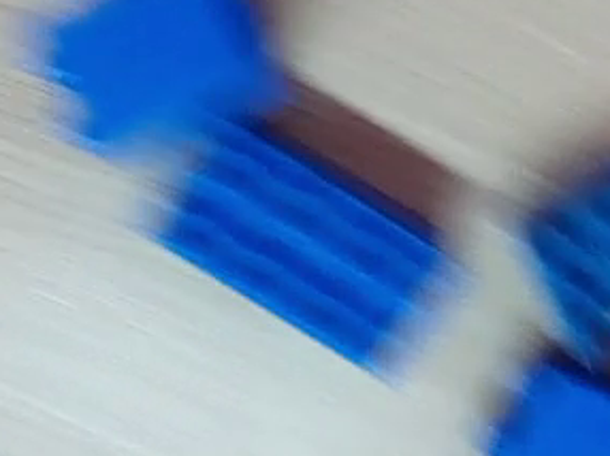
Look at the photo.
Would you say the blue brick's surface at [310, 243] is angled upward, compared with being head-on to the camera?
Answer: nope
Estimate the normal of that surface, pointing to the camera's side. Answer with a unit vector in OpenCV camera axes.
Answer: (-0.05, 0.24, -0.97)
